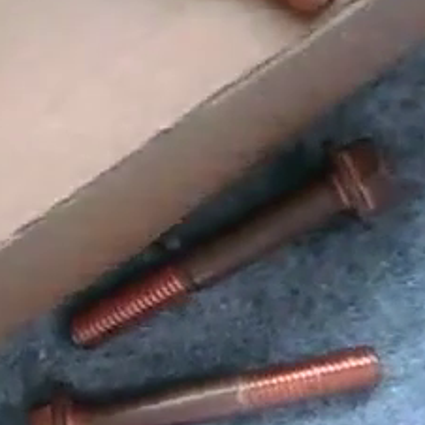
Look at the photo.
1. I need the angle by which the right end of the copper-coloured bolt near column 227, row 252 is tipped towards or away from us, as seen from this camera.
towards us by 8°
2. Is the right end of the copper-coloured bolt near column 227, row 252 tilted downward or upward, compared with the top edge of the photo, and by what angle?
upward by 29°
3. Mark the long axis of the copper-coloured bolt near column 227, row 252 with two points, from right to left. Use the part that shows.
column 387, row 165 and column 71, row 337
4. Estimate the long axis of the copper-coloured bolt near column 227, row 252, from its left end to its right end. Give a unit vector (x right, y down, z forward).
x=0.87, y=-0.48, z=-0.13
